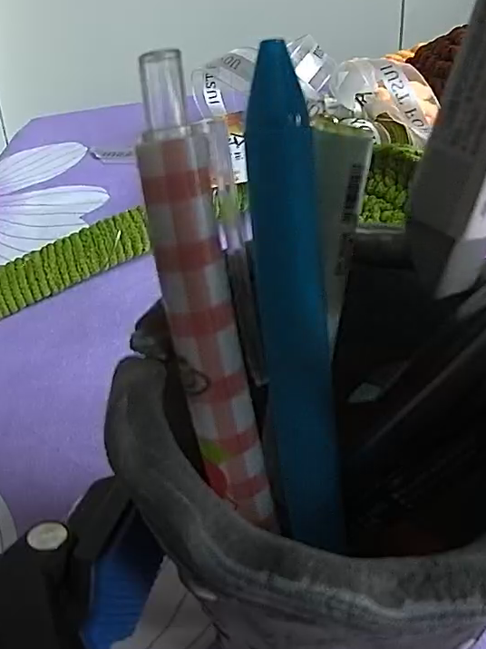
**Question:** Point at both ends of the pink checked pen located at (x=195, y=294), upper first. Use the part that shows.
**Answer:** (x=159, y=51) and (x=254, y=533)

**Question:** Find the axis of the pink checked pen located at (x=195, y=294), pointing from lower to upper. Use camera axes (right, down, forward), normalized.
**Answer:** [-0.18, -0.95, -0.26]

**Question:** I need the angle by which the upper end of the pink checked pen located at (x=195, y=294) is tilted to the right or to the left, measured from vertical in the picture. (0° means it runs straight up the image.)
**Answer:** left by 11°

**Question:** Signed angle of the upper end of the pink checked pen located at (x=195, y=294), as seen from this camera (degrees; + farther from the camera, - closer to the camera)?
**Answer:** -13

